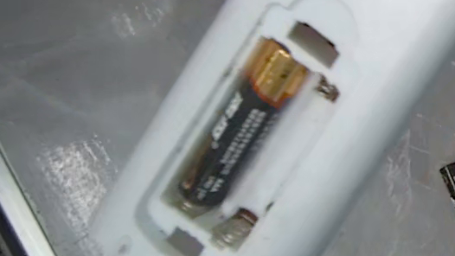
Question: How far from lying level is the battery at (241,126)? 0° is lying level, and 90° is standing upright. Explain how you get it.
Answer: Ends: upper (290,47); lower (187,212)
Axis, lower to upper (right, down, forward): x=0.40, y=-0.78, z=-0.49
Up: x=-0.27, y=-0.14, z=-0.95
Result: 28°.

